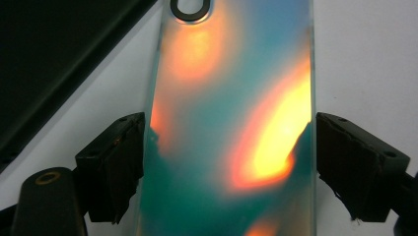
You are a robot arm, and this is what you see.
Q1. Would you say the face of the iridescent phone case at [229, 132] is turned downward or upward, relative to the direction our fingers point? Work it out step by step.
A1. Normal (right, down, forward): (-0.04, -0.17, -0.98)
Fingers: (0.00, -0.30, 0.95)
Result: up

